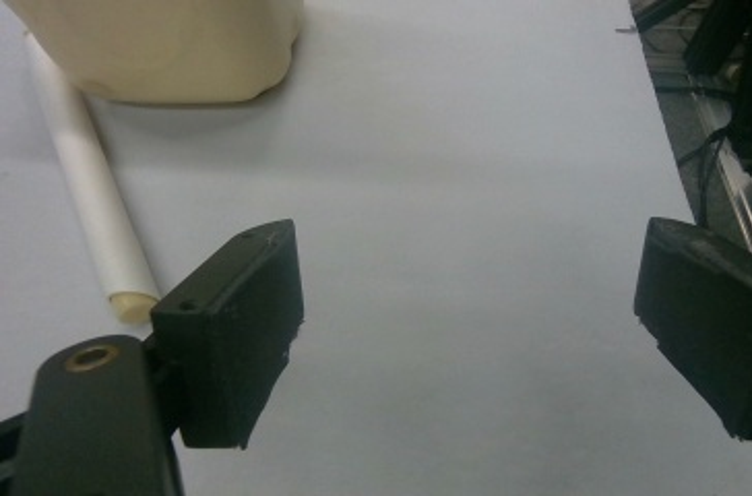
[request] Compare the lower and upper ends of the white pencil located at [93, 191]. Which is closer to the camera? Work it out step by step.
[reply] Ends: lower [139, 323]; upper [38, 36]
Axis, upper to lower (right, down, forward): [0.48, 0.76, -0.44]
Result: The lower end.
